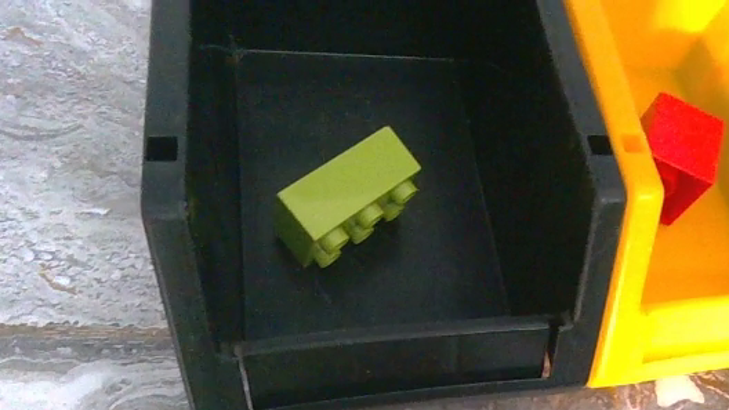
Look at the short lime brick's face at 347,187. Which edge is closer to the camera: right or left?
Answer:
Left
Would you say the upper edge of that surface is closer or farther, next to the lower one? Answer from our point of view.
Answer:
Farther
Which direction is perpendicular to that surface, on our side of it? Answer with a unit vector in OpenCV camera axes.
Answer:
[0.17, -0.41, -0.90]
